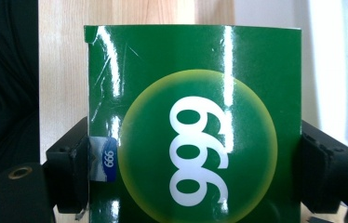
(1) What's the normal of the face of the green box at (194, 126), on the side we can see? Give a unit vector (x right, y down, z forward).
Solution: [0.02, 0.04, -1.00]
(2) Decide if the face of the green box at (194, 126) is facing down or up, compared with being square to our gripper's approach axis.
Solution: Up
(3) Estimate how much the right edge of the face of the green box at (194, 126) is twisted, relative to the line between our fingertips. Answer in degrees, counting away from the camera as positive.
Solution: 0
